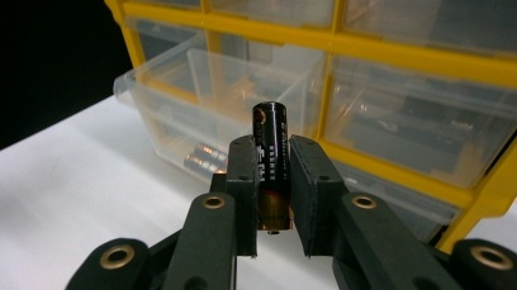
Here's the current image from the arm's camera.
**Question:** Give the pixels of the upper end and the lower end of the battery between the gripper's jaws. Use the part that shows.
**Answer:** 270,101 and 276,232

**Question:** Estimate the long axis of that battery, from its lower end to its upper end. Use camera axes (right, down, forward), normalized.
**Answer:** x=-0.03, y=-0.97, z=0.22

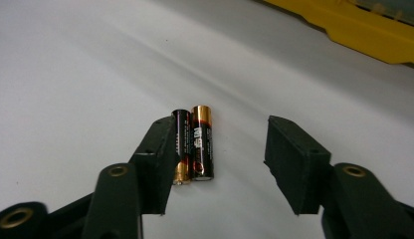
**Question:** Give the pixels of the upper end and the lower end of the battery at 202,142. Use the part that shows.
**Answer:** 202,106 and 203,180

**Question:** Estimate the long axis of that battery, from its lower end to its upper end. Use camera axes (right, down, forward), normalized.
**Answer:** x=-0.02, y=-0.90, z=0.43

